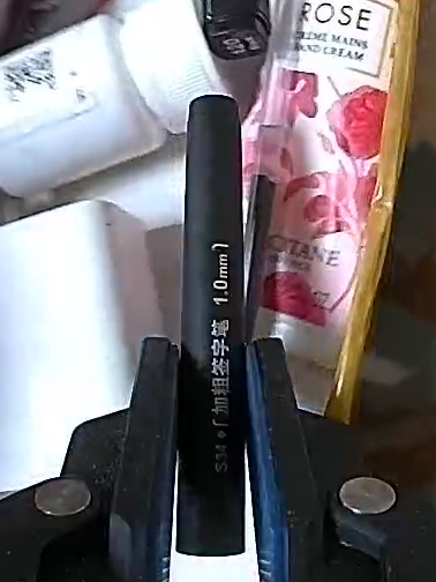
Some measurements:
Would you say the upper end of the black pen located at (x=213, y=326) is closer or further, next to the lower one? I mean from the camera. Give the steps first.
Ends: upper (x=215, y=94); lower (x=210, y=557)
Axis, lower to upper (right, down, forward): (0.01, -0.98, 0.21)
Result: Further.
